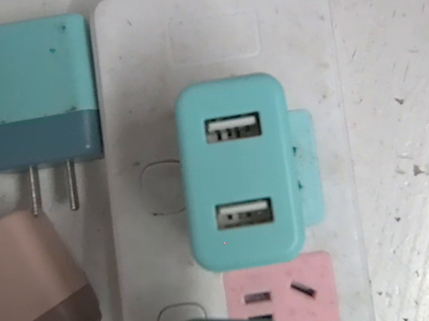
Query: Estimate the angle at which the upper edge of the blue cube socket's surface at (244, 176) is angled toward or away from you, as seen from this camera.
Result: 0°
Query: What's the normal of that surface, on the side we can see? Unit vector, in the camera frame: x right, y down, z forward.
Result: [-0.05, -0.04, -1.00]
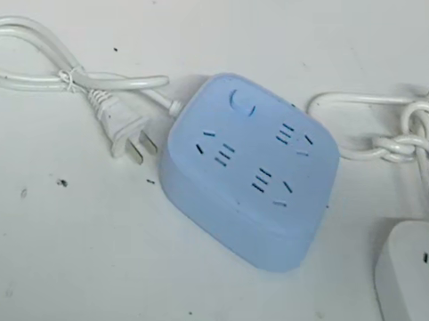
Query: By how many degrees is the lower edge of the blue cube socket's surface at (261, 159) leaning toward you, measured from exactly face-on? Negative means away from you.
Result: 42
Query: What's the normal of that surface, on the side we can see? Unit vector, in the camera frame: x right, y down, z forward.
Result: [0.23, -0.64, -0.73]
